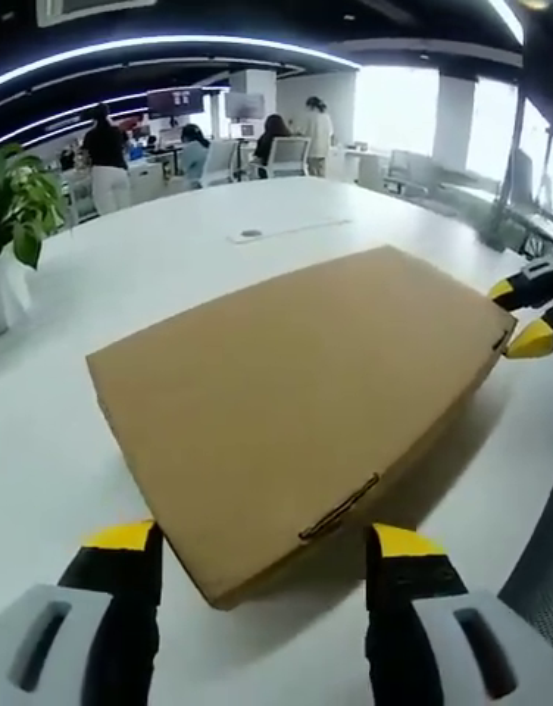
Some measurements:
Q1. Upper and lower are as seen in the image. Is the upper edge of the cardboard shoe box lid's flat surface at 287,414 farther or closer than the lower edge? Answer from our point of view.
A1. Farther.

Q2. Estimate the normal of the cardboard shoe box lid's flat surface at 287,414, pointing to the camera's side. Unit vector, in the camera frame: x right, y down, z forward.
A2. [0.01, -0.75, -0.67]

